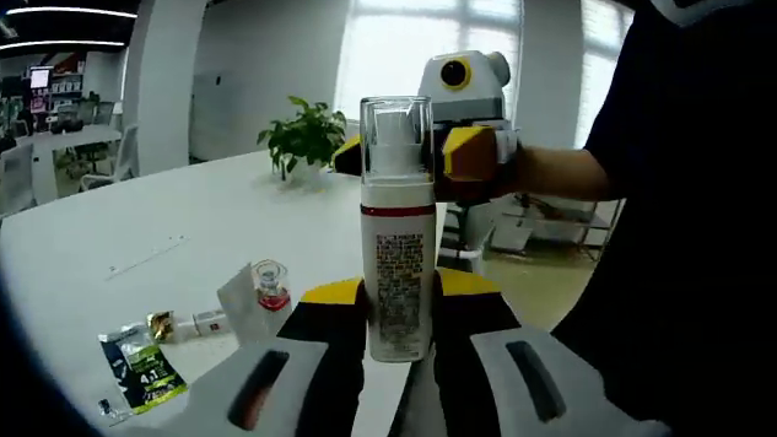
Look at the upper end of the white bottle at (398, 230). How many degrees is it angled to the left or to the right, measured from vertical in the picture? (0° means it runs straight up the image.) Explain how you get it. Ends: upper (394, 97); lower (399, 361)
Result: to the left by 1 deg
